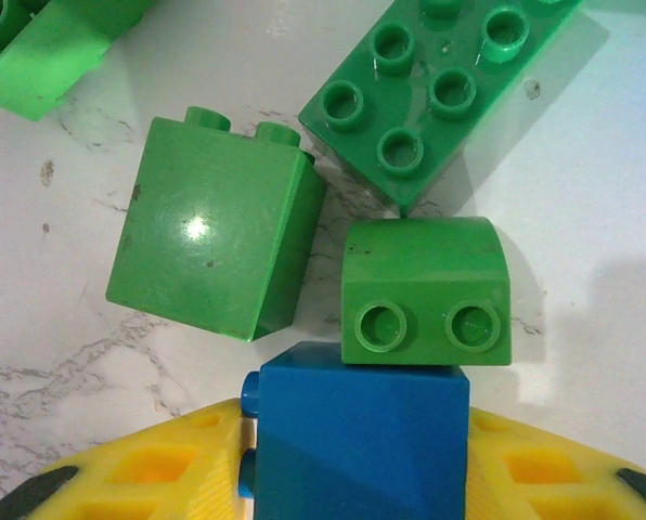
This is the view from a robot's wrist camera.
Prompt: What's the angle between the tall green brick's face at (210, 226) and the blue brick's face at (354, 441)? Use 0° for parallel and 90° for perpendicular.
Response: 1 deg

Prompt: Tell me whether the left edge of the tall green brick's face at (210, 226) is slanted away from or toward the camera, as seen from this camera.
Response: away from the camera

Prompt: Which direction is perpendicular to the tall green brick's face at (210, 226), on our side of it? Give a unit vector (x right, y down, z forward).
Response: x=-0.16, y=-0.05, z=-0.99

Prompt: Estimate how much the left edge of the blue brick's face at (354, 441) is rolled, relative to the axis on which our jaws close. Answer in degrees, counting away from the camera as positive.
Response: 5

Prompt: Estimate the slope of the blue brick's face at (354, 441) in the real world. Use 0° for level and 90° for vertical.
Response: 2 deg

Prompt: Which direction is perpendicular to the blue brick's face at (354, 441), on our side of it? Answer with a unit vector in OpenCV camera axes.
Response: x=-0.15, y=-0.03, z=-0.99

